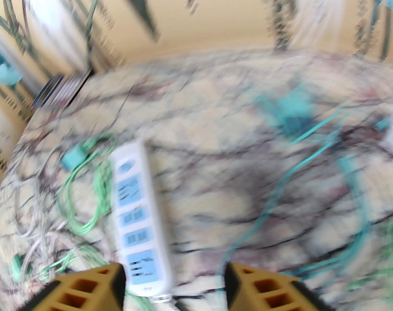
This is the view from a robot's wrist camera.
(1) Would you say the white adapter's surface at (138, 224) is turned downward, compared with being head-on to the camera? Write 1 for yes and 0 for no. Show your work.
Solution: Normal (right, down, forward): (-0.26, -0.50, -0.83)
Result: 0
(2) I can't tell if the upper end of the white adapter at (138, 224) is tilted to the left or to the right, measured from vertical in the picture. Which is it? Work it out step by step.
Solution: Ends: upper (127, 141); lower (154, 303)
Result: To the left.
